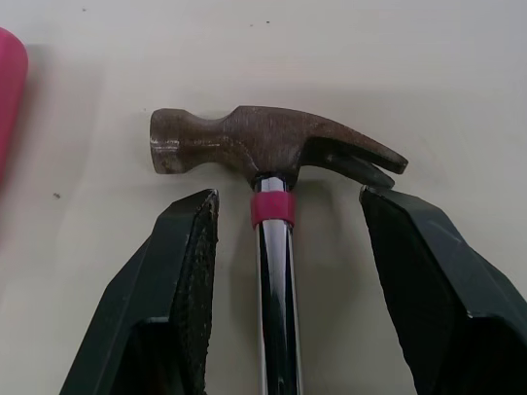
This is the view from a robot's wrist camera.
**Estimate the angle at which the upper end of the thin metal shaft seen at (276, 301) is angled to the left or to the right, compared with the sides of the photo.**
to the left by 3°

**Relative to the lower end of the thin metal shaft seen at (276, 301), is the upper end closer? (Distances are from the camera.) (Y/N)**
N

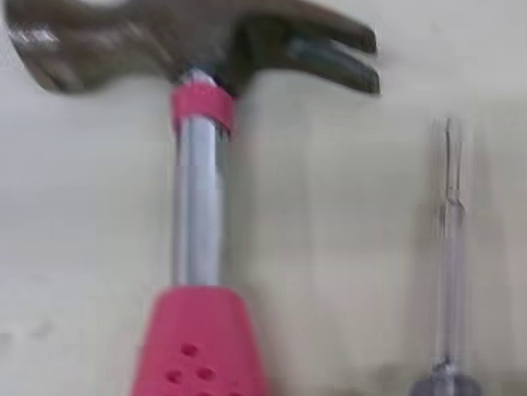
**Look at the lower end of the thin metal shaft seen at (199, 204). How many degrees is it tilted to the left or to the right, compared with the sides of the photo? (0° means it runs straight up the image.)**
to the left by 1°

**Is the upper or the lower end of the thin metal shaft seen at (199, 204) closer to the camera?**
the lower end

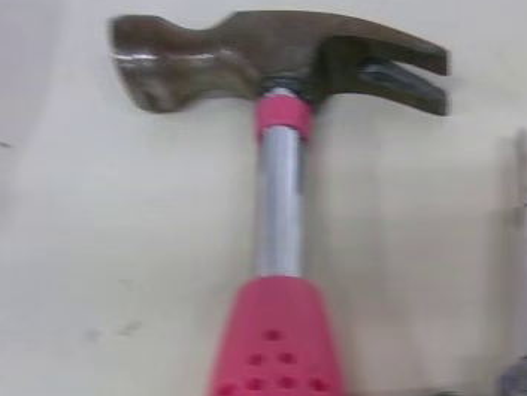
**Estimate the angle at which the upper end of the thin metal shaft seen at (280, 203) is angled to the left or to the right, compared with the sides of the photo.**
to the right by 2°

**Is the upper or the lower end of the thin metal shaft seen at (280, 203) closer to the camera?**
the lower end

